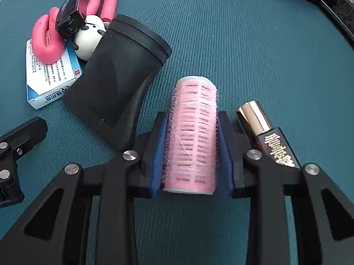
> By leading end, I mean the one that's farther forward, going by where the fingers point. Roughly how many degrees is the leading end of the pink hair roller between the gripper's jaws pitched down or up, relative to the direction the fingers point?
35° up
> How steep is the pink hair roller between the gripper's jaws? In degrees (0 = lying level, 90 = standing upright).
2°
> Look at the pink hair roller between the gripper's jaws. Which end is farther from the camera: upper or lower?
Upper
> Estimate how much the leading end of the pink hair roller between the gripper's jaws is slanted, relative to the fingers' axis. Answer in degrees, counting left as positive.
-4
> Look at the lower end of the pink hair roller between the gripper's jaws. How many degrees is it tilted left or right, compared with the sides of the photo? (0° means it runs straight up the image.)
4° left
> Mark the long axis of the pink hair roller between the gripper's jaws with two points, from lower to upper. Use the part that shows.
column 188, row 194 and column 196, row 75
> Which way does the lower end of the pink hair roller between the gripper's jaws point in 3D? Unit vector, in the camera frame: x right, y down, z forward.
[-0.10, 0.93, -0.36]
